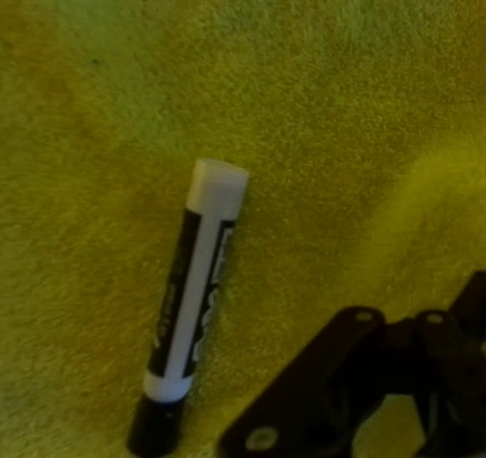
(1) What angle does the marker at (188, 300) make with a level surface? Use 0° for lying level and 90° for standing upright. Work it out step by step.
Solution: Ends: upper (224, 162); lower (146, 457)
Axis, lower to upper (right, down, forward): [0.25, -0.94, -0.21]
Up: [-0.23, 0.21, -0.95]
Result: 3 degrees
